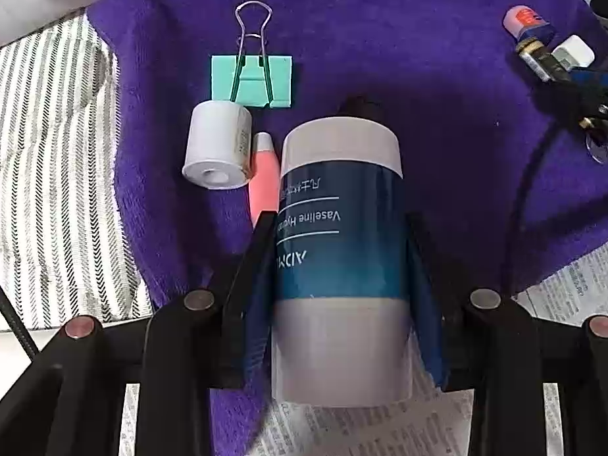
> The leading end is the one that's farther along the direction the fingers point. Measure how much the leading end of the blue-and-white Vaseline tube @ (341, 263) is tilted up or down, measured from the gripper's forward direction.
Up by 50 degrees
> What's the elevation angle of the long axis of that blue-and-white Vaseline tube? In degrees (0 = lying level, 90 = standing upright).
7 degrees
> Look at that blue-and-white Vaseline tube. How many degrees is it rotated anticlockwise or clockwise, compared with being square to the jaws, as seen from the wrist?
Anticlockwise by 1 degree
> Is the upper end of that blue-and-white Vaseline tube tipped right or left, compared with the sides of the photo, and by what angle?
Left by 1 degree
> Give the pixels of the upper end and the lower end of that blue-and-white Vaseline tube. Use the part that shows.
(339, 117) and (342, 407)
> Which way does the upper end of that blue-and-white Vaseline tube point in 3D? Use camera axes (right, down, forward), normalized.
(0.02, -0.99, 0.17)
